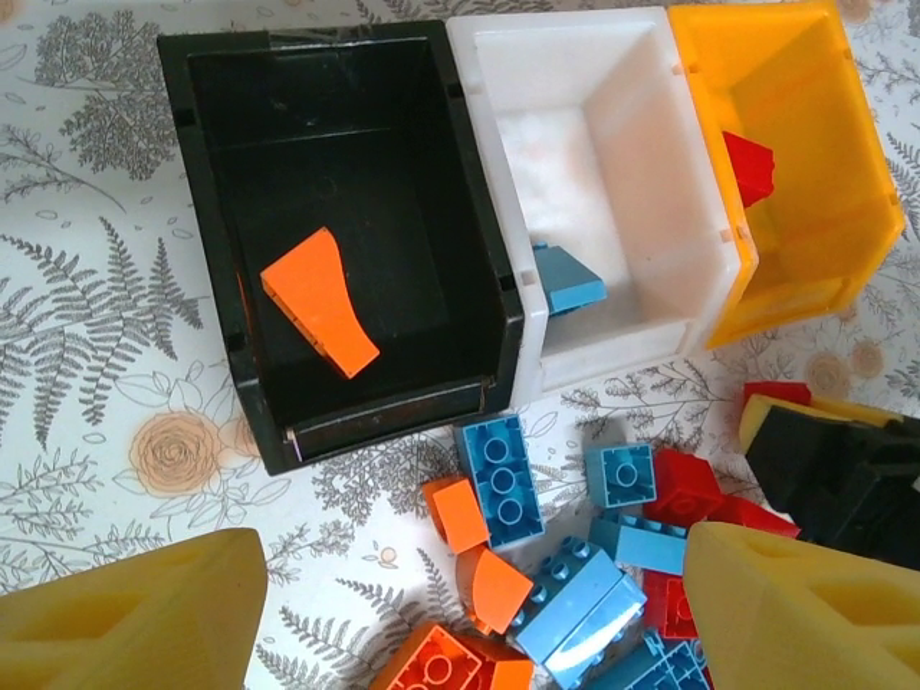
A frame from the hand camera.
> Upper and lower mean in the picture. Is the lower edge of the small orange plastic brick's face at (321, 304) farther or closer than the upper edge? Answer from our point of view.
closer
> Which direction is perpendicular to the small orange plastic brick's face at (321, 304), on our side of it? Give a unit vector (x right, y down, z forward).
x=0.29, y=-0.12, z=-0.95
